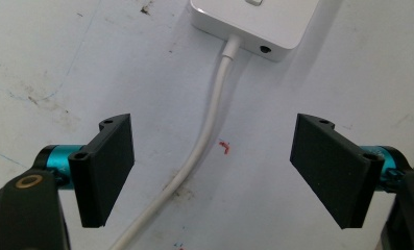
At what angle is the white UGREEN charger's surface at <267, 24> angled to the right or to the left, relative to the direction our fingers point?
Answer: 2 degrees left
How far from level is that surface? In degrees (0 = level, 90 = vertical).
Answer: 2 degrees
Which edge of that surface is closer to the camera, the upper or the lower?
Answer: lower
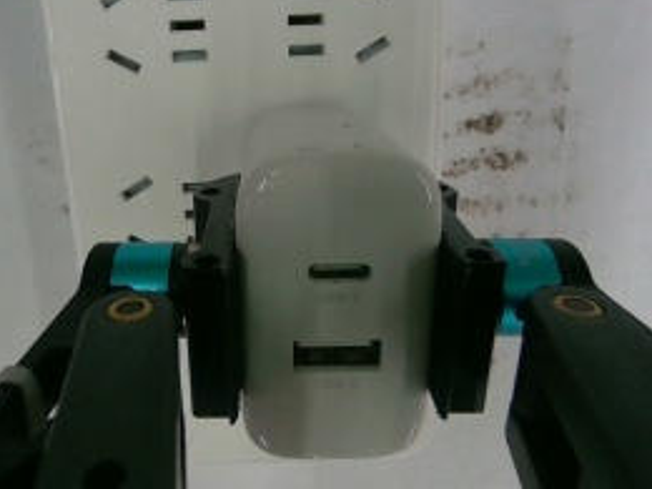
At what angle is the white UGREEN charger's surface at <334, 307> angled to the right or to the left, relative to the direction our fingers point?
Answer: 0 degrees
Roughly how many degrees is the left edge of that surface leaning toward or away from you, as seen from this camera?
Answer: 8 degrees toward
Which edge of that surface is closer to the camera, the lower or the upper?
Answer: upper
